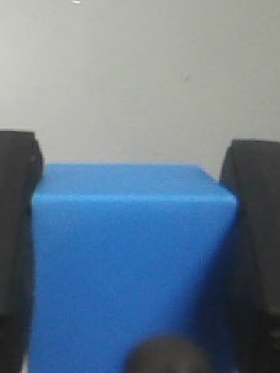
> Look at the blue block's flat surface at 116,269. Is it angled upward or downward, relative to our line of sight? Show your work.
Normal (right, down, forward): x=0.08, y=0.40, z=-0.91
Result: downward
